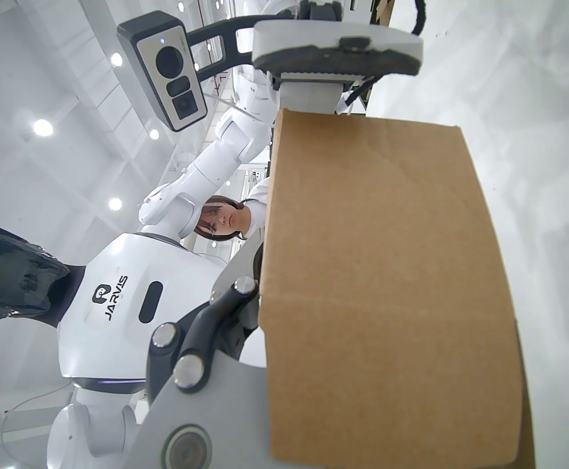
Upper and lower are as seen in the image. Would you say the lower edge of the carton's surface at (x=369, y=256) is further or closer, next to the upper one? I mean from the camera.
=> closer
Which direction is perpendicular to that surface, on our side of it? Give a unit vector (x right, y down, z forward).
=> (0.01, -0.43, -0.90)
